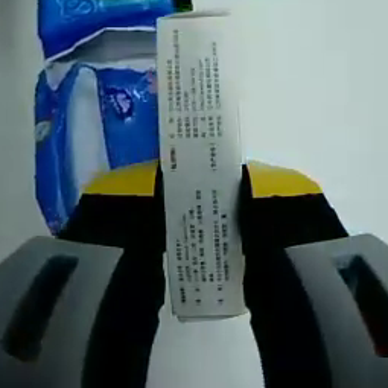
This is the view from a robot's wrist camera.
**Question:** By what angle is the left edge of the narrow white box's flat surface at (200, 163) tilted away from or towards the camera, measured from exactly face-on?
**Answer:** 4 degrees away.

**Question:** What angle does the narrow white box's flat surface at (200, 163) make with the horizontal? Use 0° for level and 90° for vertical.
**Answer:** 1 degree.

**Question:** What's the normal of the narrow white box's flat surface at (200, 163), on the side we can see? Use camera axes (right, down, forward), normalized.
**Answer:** x=-0.08, y=0.19, z=-0.98

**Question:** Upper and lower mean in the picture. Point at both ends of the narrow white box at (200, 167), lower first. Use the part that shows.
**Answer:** (207, 318) and (194, 13)

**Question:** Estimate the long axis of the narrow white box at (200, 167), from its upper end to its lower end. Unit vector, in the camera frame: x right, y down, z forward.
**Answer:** x=0.04, y=0.98, z=0.19

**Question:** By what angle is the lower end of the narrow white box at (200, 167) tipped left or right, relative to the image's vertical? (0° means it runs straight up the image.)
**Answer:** 3 degrees right.

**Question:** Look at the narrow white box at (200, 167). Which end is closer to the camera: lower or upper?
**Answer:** Upper.

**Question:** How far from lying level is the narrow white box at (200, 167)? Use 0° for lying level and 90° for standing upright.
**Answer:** 0 degrees.

